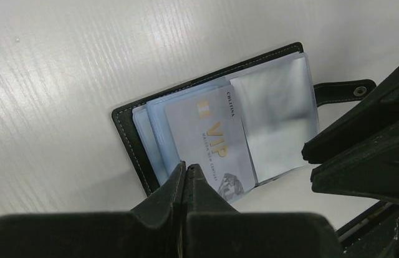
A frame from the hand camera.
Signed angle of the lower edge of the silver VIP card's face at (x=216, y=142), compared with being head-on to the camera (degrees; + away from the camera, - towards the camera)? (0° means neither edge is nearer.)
12
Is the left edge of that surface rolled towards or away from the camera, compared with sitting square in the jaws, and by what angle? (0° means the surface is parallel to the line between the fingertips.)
22° towards
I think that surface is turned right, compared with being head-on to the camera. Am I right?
yes
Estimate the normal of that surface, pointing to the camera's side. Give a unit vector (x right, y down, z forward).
x=0.37, y=0.13, z=-0.92
